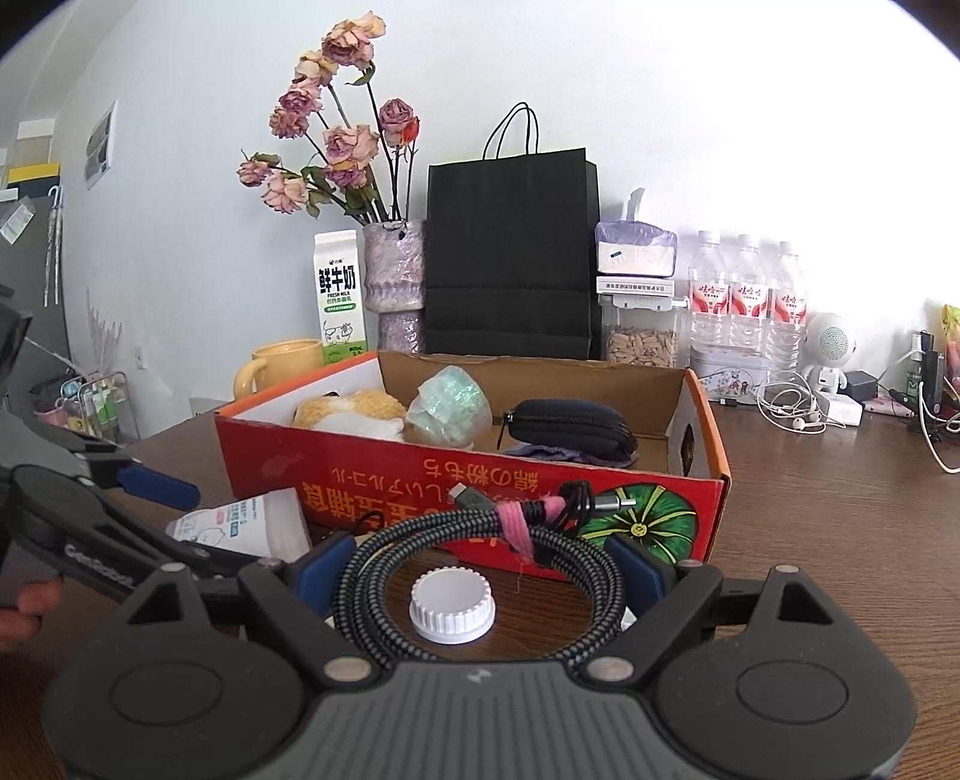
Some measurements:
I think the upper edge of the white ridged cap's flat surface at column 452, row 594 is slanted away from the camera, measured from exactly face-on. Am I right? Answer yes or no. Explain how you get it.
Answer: Normal (right, down, forward): (-0.04, -0.95, -0.30)
Result: Yes.
